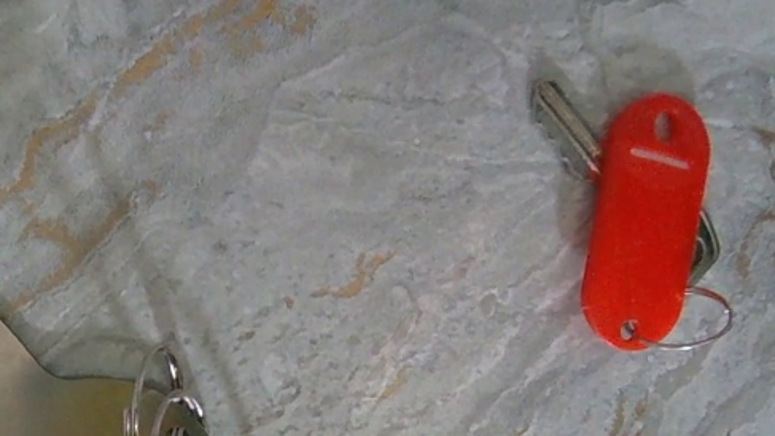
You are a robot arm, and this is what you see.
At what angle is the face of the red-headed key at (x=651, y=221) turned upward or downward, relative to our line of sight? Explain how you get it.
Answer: Normal (right, down, forward): [0.34, -0.09, -0.94]
Result: 5° up
